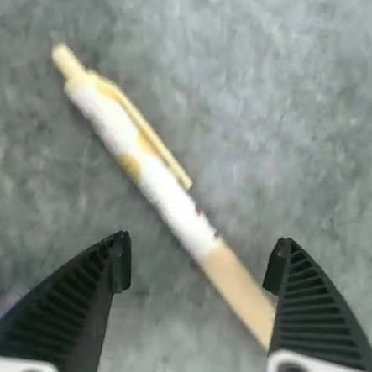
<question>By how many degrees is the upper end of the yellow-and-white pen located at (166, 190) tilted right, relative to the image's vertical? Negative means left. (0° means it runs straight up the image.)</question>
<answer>-36</answer>
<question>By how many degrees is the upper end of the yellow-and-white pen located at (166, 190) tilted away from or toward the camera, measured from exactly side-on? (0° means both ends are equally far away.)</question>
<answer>toward by 7 degrees</answer>
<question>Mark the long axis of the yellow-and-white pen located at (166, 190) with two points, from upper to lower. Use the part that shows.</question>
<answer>(60, 43) and (276, 341)</answer>
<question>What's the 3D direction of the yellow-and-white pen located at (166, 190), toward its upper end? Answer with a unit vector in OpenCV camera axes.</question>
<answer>x=-0.58, y=-0.81, z=-0.12</answer>
